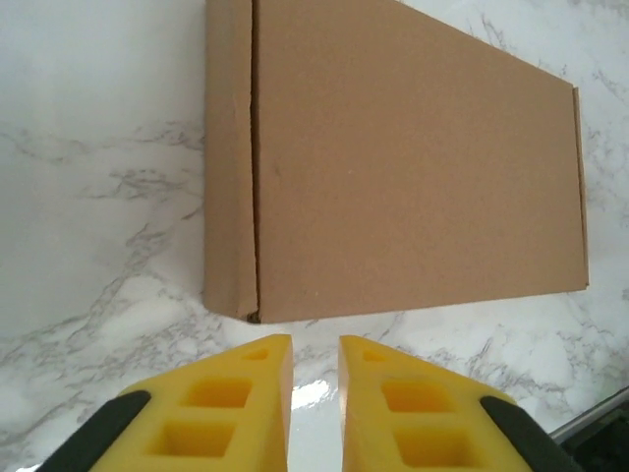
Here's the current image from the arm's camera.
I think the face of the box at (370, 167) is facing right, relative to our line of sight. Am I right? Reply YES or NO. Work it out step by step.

Normal (right, down, forward): x=0.53, y=-0.04, z=-0.85
Result: YES

